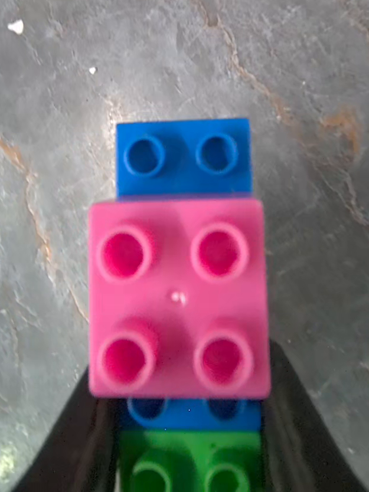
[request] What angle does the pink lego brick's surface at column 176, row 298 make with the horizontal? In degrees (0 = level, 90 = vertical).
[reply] 16°.
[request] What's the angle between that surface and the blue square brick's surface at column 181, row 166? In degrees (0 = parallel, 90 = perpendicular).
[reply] 7°.
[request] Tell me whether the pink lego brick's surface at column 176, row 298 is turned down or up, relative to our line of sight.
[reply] Down.
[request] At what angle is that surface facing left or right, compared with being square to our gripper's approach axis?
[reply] 5° left.
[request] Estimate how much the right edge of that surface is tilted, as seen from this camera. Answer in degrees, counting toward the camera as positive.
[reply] 6
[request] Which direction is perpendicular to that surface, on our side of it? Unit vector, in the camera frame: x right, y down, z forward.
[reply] (-0.09, 0.11, -0.99)
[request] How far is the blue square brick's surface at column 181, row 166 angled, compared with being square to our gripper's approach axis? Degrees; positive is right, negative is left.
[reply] -3
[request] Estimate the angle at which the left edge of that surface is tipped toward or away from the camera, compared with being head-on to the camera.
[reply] 4° away from the camera.
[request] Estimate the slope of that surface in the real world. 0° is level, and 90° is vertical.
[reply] 20°.
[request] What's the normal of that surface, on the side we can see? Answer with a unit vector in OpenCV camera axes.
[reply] (-0.06, 0.00, -1.00)
